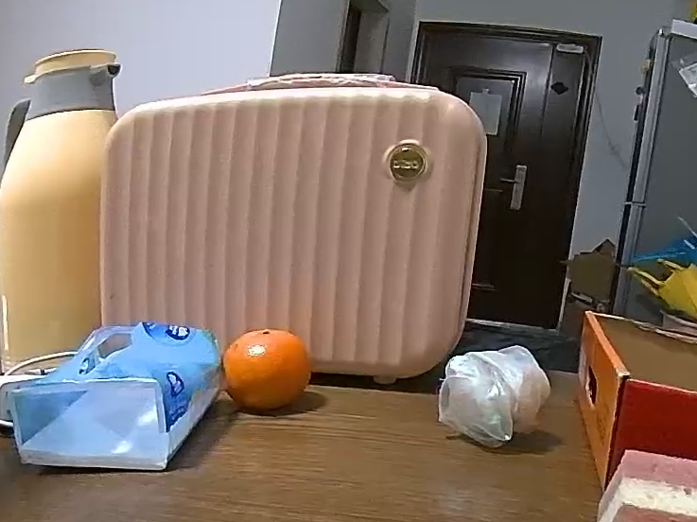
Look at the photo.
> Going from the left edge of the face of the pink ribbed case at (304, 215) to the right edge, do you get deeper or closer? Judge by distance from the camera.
Closer
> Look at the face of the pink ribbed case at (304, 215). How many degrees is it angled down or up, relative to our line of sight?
1 degree down
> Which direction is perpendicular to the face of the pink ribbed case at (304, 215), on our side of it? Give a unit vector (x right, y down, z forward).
(-0.23, 0.09, -0.97)
